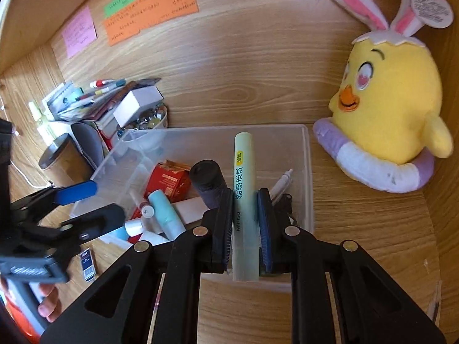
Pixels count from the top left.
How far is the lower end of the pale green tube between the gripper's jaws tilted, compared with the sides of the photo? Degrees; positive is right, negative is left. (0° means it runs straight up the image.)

1

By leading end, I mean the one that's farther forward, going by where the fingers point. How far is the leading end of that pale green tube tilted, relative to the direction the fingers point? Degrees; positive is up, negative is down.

39

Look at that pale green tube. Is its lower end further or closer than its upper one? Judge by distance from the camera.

Closer.

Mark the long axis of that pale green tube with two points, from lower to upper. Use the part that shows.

x=246, y=281 and x=244, y=132

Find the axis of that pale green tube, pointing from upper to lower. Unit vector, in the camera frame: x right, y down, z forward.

x=-0.03, y=0.88, z=-0.48

